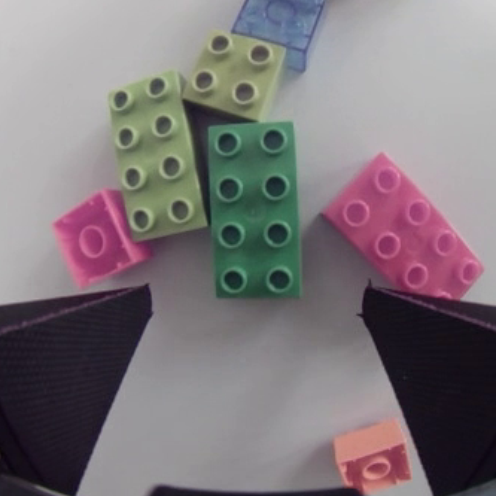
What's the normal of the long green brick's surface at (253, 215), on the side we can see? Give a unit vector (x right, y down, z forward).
(-0.15, 0.10, -0.98)
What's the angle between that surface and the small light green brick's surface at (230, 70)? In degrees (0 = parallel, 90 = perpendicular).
3°
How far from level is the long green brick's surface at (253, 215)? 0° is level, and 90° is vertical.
2°
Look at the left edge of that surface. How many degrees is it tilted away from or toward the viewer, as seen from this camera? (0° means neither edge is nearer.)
8° away from the viewer
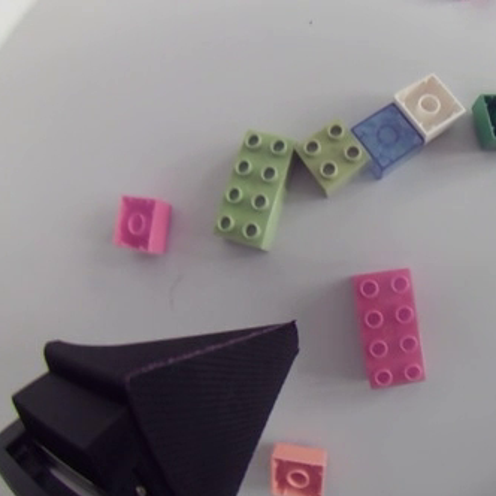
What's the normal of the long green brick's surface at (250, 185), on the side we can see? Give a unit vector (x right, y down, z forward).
(-0.29, -0.09, -0.95)
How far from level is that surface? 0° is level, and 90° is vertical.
1°
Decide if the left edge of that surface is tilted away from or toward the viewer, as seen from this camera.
away from the viewer
